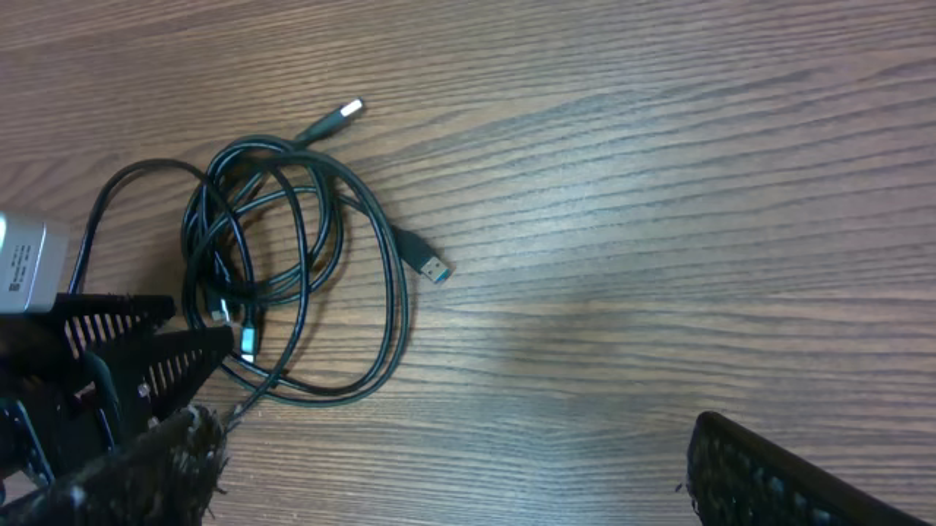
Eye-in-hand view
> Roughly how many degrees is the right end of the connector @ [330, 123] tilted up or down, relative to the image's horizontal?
up by 31 degrees
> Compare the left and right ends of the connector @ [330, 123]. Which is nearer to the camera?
the right end
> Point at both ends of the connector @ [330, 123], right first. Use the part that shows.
[364, 103] and [296, 143]
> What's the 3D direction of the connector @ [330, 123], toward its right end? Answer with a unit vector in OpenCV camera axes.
[0.88, -0.46, -0.12]
